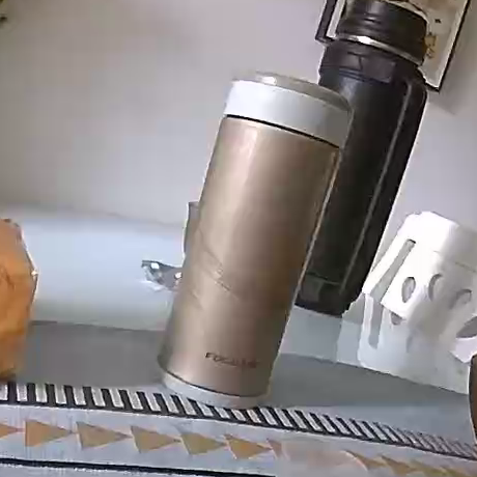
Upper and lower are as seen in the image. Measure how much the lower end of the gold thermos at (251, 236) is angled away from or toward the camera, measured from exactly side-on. 6° away
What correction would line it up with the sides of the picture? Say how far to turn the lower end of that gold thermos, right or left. turn it 15° right
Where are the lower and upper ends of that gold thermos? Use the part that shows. (208, 398) and (293, 77)
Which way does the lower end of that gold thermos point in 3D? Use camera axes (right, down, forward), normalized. [-0.25, 0.96, 0.10]
